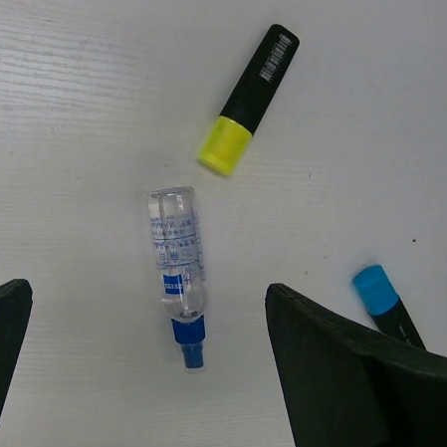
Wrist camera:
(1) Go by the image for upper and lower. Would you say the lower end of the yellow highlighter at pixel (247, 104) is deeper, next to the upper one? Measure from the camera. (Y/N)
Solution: N
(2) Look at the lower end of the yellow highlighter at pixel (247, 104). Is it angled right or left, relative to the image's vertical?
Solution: left
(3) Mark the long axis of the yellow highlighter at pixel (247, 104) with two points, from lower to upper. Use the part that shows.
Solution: (212, 169) and (288, 29)
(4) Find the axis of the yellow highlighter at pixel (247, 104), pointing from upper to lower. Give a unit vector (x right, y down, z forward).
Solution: [-0.47, 0.88, -0.09]
